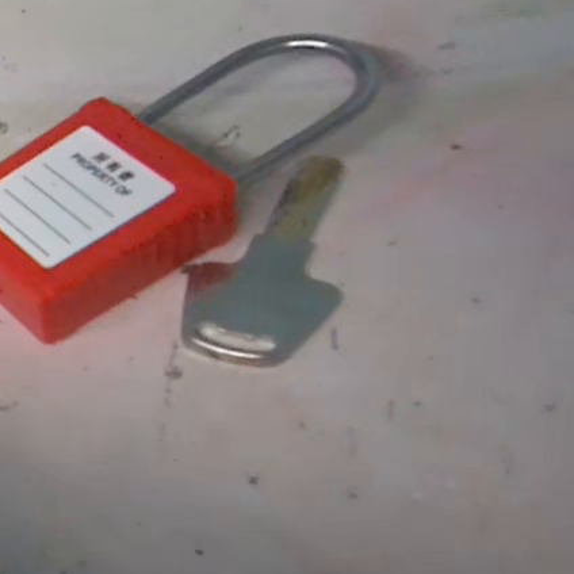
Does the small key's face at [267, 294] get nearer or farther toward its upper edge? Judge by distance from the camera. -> Farther
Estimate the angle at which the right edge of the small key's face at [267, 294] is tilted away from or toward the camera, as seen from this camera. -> 2° away from the camera
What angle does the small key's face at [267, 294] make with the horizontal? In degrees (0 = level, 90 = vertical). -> 1°
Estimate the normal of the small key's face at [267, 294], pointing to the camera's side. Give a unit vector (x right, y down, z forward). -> x=0.04, y=-0.55, z=-0.84
